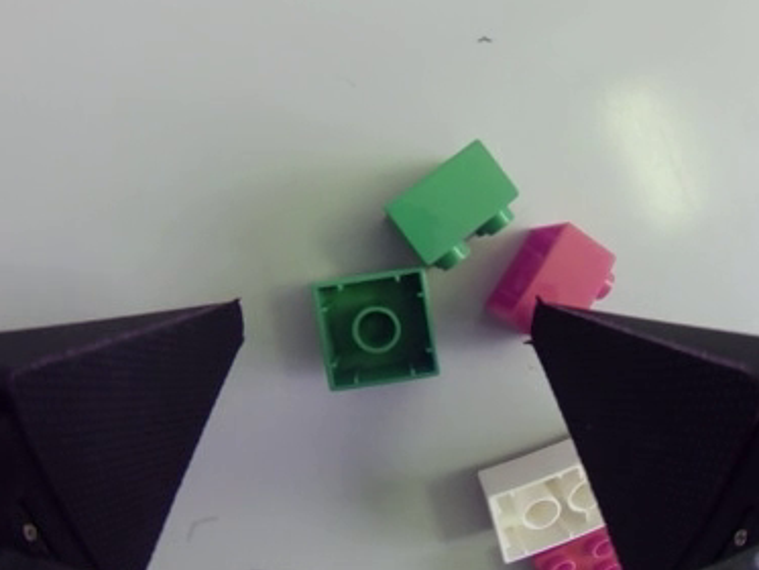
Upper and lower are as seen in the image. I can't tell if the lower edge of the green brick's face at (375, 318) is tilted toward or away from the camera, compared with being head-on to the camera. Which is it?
Away

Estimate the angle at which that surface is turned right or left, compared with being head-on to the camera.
3° left

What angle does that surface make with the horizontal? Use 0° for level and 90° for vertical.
1°

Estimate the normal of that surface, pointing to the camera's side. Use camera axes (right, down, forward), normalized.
x=-0.04, y=0.09, z=-0.99

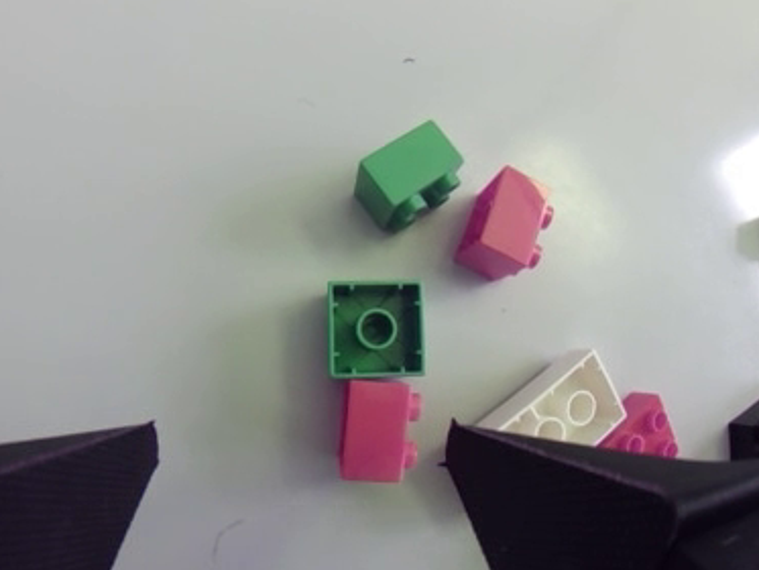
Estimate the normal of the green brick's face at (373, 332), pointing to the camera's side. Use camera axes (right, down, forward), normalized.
x=0.06, y=-0.28, z=-0.96

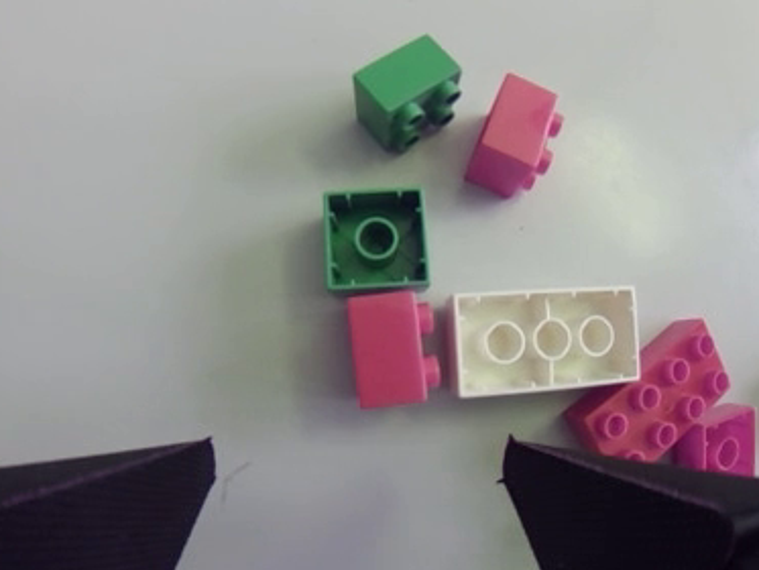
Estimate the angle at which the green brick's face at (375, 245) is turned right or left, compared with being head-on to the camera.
4° left

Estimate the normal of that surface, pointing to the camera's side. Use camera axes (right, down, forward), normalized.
x=-0.05, y=-0.12, z=-0.99

